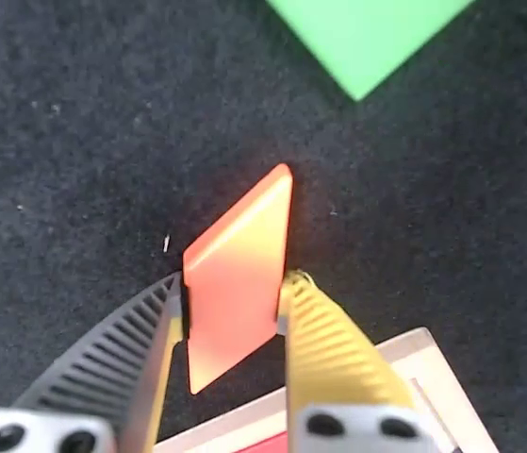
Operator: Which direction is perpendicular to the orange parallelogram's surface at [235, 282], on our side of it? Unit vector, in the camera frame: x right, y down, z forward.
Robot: [0.07, 0.56, -0.82]
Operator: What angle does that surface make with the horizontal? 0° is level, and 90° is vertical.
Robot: 4°
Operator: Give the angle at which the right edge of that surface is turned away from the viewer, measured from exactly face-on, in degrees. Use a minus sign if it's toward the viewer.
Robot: 1
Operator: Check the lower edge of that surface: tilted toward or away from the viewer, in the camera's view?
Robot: away
